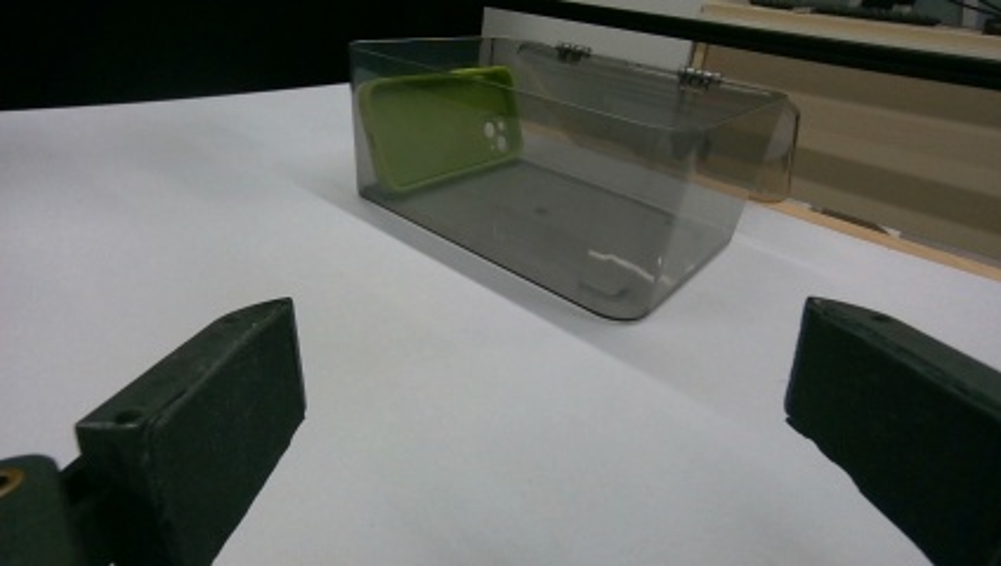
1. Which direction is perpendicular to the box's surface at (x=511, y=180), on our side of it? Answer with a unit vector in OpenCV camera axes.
x=-0.63, y=0.37, z=-0.68
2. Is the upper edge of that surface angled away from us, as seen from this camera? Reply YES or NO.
NO
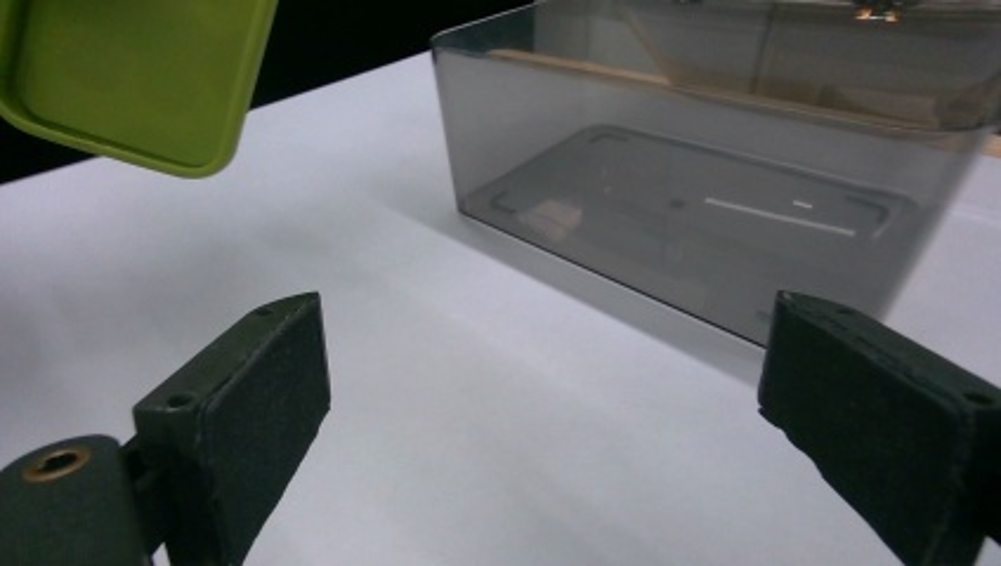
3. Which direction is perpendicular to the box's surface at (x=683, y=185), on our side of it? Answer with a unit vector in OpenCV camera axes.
x=-0.67, y=0.51, z=-0.54
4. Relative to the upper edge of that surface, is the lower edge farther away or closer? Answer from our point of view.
farther away
